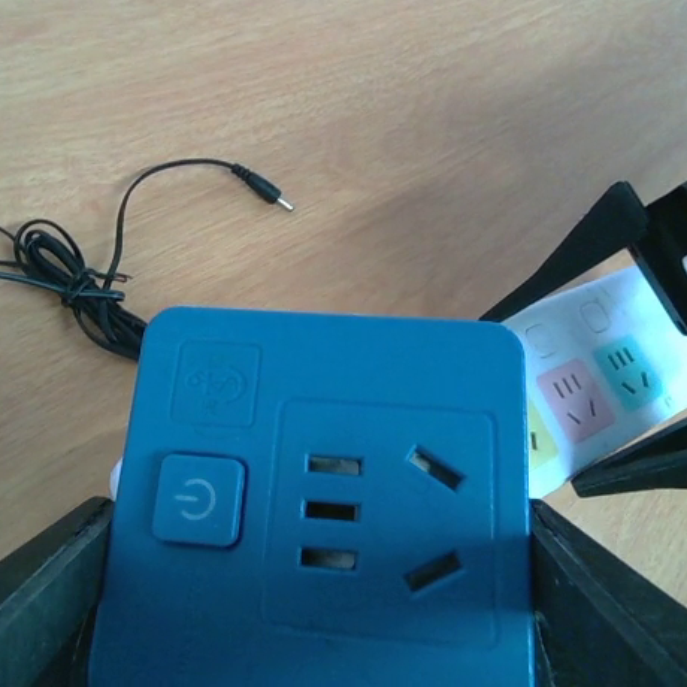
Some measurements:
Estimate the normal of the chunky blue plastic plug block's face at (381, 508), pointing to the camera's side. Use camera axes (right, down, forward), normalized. [0.01, -0.28, -0.96]
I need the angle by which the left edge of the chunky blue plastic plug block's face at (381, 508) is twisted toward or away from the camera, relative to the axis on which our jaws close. 2° away
